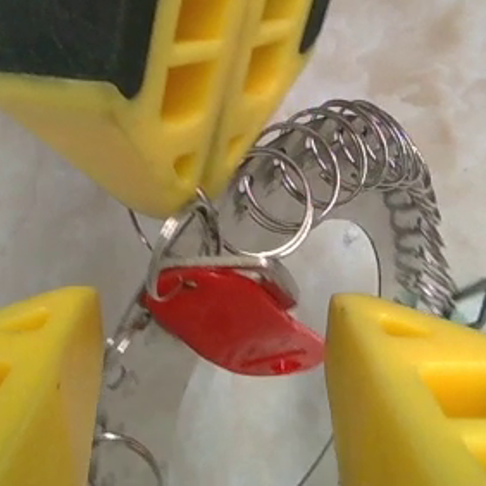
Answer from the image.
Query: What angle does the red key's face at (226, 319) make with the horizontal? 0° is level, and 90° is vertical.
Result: 62 degrees.
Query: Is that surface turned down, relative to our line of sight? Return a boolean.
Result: True
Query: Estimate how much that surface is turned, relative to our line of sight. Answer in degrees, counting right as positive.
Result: -4
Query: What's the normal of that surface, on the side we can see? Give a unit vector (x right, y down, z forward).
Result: [-0.03, 0.63, -0.77]
